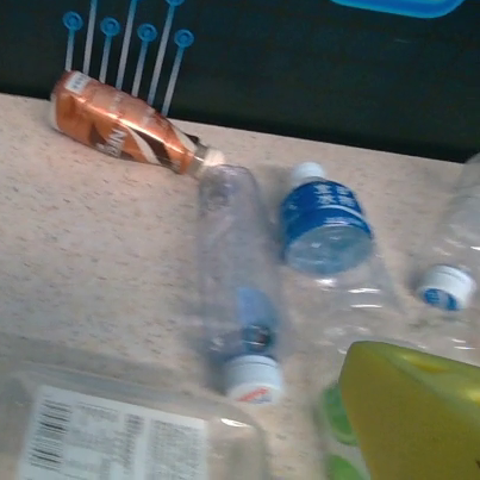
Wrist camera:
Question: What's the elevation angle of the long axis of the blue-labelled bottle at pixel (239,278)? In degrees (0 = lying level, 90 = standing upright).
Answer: 3°

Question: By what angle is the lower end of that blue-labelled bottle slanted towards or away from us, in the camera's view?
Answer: towards us by 35°

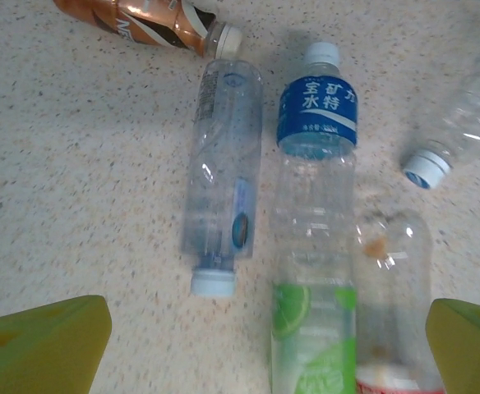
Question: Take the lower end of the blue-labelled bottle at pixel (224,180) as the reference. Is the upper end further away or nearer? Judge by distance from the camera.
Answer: further away

